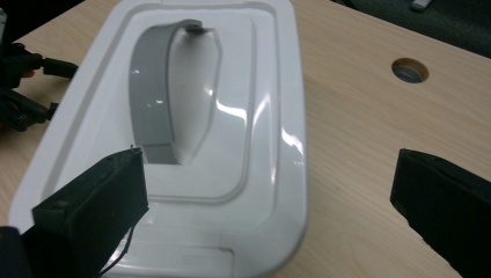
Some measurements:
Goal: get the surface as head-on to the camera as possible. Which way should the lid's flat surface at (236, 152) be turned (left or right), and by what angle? Turn it 10° right.
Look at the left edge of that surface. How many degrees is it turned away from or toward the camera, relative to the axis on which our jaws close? 8° away.
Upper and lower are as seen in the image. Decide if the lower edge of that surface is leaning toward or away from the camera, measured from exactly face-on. Toward.
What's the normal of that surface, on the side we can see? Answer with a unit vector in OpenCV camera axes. [-0.13, -0.51, -0.85]
